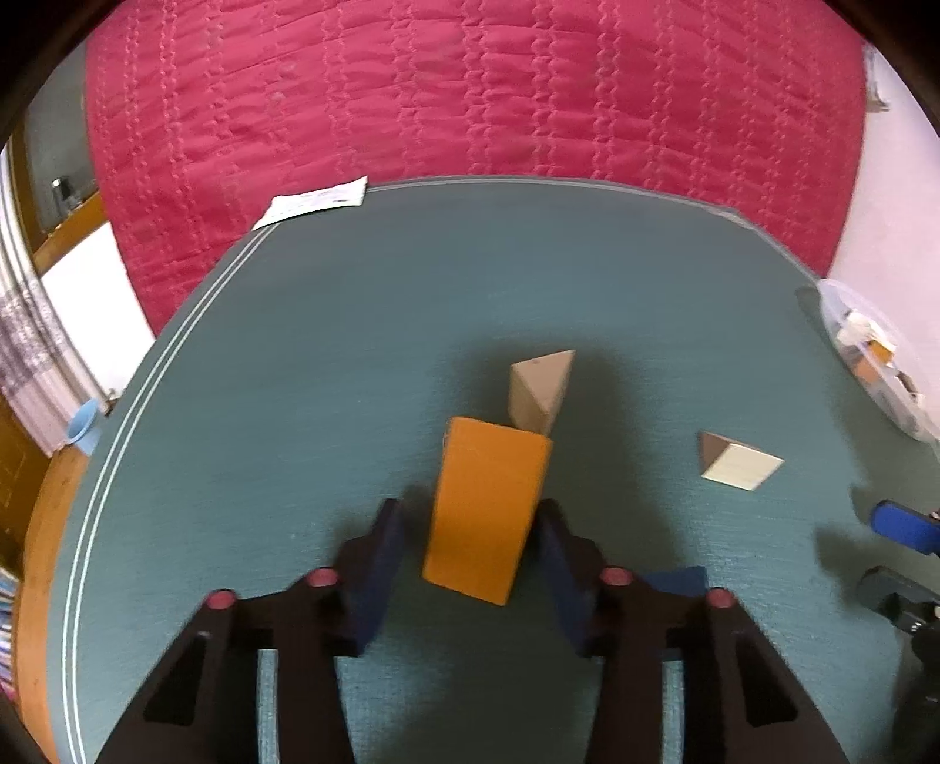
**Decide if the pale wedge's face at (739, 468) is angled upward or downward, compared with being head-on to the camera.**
Downward

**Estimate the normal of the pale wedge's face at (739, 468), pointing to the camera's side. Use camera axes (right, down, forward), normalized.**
[-0.35, 0.67, -0.66]

